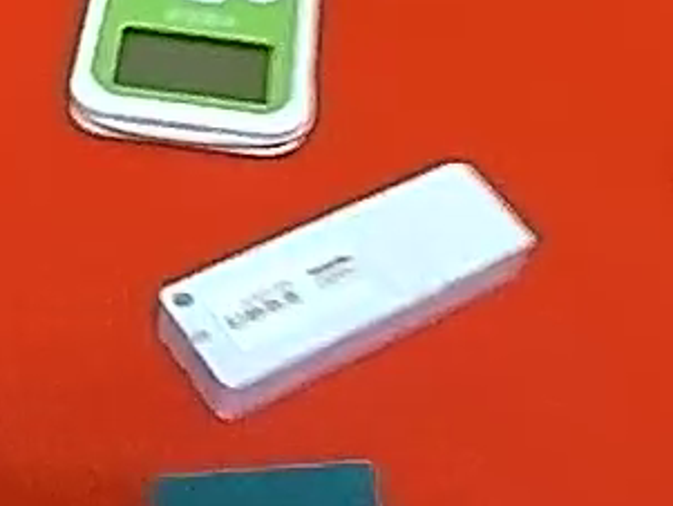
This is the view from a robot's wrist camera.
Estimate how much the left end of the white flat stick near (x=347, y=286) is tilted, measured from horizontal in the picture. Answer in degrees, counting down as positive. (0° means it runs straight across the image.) 28
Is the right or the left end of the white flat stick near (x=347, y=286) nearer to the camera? Left
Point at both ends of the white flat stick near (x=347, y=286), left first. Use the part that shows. (x=177, y=375) and (x=518, y=197)
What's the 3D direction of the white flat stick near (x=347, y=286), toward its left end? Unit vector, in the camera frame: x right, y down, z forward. x=-0.79, y=0.40, z=-0.46
